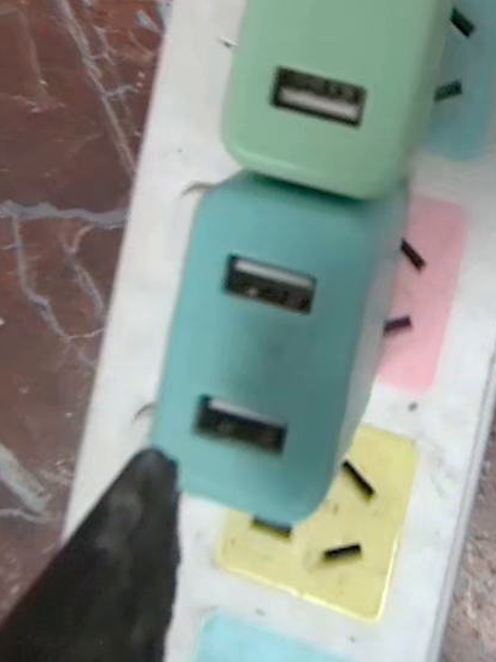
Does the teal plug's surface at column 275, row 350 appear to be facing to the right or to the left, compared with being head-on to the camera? to the left
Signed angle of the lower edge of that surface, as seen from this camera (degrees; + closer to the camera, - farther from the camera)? -20
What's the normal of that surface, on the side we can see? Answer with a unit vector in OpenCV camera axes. [-0.28, 0.31, -0.91]
